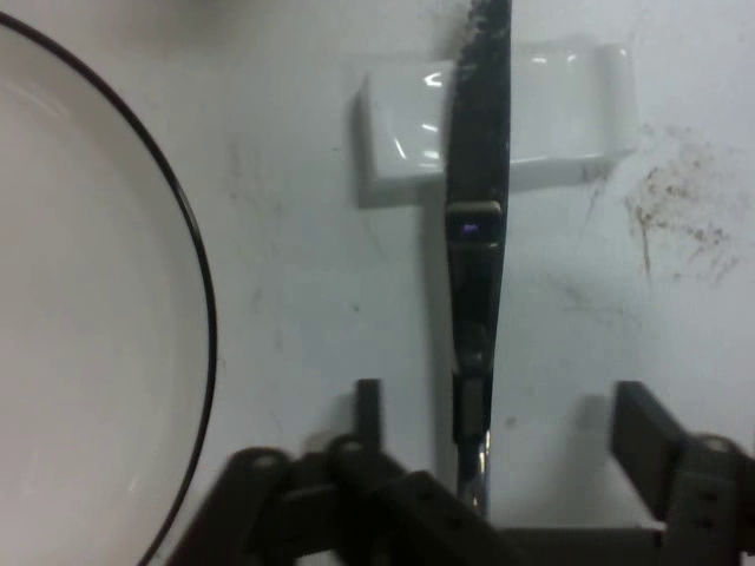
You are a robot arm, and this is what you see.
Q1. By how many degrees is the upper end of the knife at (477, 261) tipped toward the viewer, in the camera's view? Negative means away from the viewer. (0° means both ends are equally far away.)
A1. 8

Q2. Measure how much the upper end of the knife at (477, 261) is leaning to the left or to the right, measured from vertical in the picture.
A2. 2° to the right

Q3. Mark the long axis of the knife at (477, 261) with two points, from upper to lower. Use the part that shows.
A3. (487, 0) and (468, 514)

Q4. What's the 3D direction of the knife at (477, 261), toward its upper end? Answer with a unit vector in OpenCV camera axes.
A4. (0.01, -0.99, -0.15)

